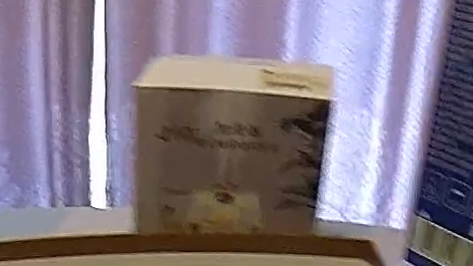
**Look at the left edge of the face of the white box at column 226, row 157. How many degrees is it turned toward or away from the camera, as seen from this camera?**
6 deg away

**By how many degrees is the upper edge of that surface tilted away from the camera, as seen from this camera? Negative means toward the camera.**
-16

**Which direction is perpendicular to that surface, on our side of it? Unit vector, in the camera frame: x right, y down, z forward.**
x=-0.09, y=0.25, z=-0.96

